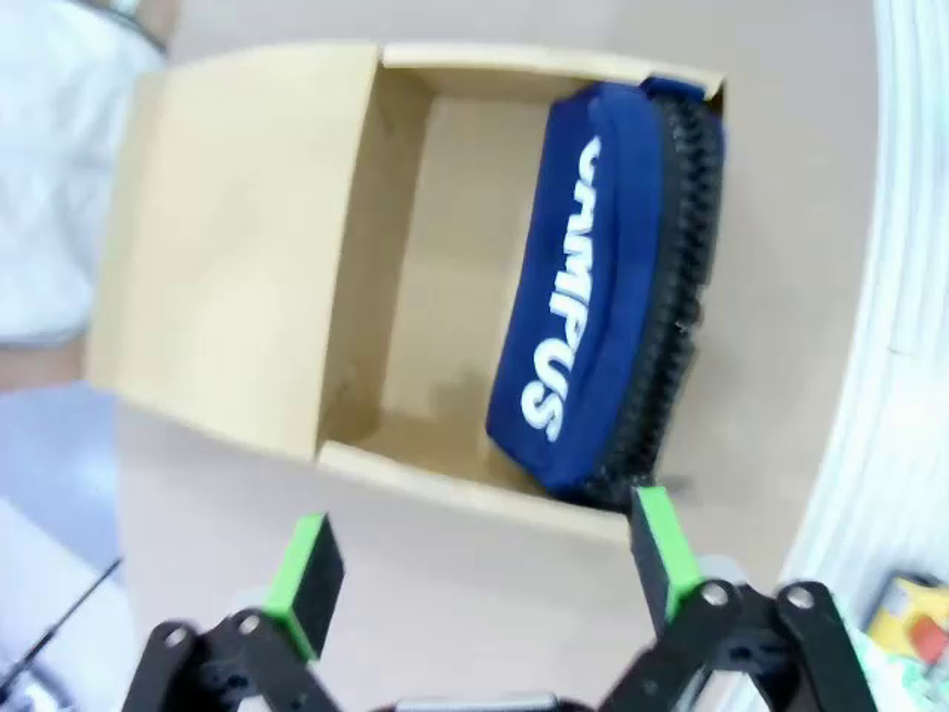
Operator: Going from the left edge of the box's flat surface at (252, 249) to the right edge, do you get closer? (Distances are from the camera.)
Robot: Yep
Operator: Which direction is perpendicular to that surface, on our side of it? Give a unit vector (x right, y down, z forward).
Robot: [-0.23, 0.09, -0.97]
